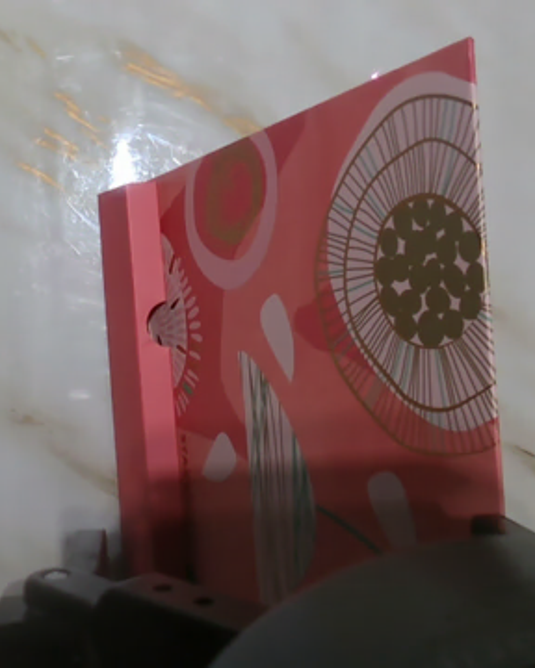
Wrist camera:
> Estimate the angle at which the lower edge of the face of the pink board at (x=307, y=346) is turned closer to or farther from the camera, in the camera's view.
8° farther
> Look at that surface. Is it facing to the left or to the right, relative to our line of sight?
left
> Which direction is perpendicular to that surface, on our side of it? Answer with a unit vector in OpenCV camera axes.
[-0.84, 0.08, -0.54]
